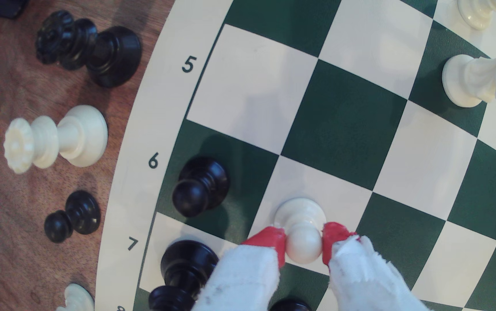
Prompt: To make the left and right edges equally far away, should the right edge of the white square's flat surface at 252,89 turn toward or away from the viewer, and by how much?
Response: Turn it away from the viewer by 3 degrees.

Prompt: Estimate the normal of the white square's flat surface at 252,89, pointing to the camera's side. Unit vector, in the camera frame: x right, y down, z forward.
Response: x=-0.07, y=0.12, z=-0.99

